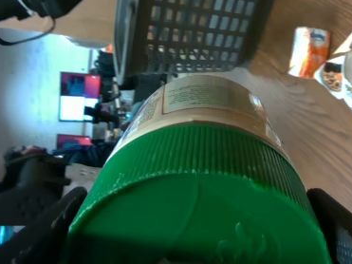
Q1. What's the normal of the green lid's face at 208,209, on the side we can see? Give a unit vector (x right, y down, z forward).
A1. x=-0.12, y=0.34, z=-0.93

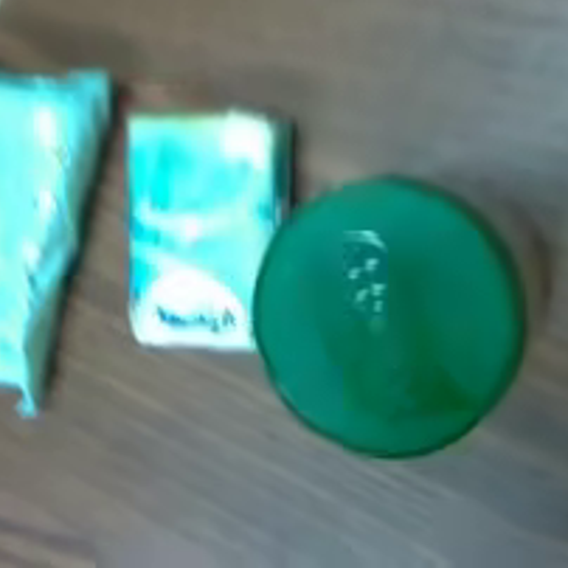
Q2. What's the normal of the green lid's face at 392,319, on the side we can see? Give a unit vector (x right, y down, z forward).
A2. x=-0.30, y=0.12, z=-0.95

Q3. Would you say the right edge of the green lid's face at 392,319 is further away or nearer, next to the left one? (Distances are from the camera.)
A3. nearer

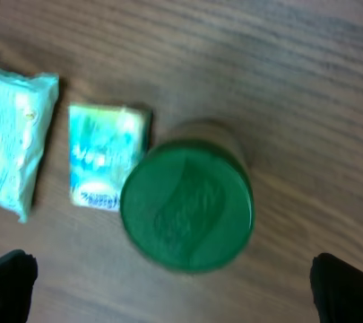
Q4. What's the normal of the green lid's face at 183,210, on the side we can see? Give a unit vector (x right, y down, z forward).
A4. x=-0.14, y=0.22, z=-0.97

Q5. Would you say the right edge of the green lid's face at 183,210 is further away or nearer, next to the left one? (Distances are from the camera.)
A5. nearer

